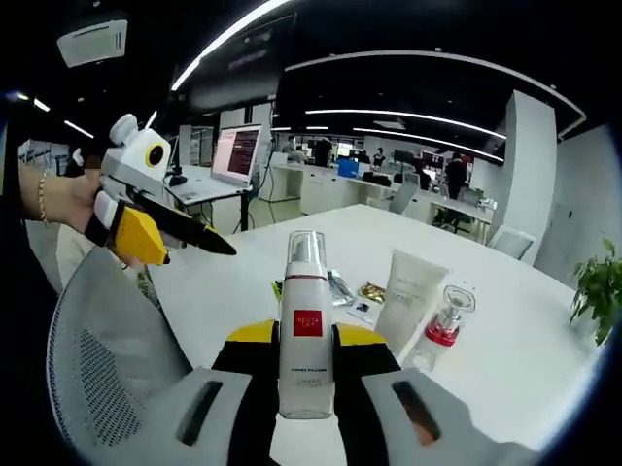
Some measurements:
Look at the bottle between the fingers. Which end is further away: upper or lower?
upper
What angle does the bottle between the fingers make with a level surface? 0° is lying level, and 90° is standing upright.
24°
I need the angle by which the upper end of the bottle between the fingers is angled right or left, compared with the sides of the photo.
0°
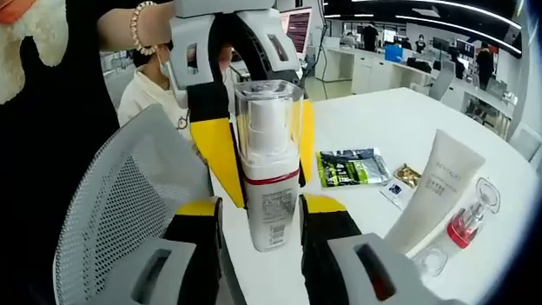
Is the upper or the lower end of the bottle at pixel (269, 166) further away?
lower
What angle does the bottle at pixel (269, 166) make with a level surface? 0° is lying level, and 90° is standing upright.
81°
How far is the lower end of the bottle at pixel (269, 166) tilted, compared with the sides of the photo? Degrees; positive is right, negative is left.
2
